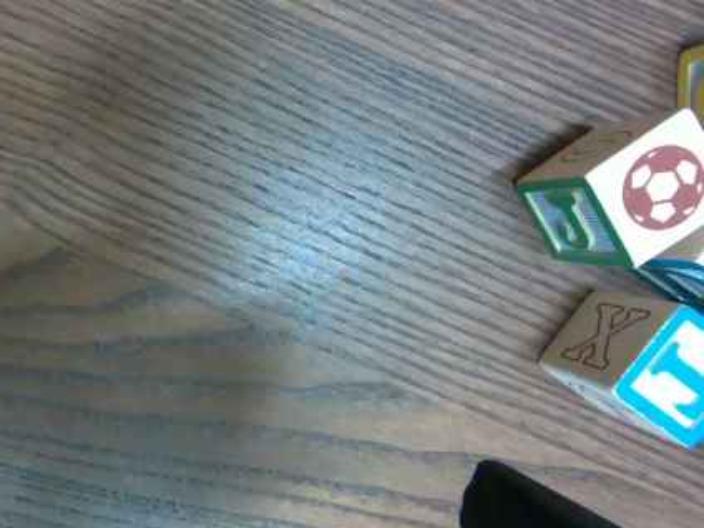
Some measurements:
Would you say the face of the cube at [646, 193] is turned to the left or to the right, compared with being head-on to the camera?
to the right
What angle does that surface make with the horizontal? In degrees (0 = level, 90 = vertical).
1°
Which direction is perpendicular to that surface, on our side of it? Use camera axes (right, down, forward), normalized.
[0.31, 0.08, -0.95]
